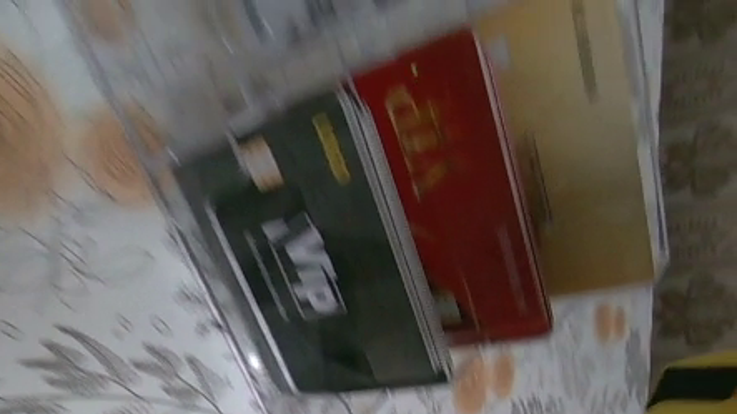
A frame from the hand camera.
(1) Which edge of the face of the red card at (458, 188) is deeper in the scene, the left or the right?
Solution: left
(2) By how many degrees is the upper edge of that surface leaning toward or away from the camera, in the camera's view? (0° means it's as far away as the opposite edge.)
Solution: toward by 21°
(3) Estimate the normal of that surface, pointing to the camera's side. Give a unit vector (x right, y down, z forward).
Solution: [-0.25, 0.38, -0.89]
